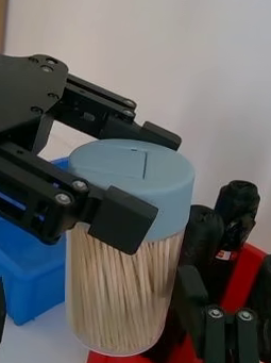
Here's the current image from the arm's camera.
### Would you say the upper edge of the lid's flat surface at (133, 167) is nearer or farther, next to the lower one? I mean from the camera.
Farther.

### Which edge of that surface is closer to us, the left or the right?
The left edge.

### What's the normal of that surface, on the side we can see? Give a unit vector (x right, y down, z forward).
[0.17, -0.86, -0.48]

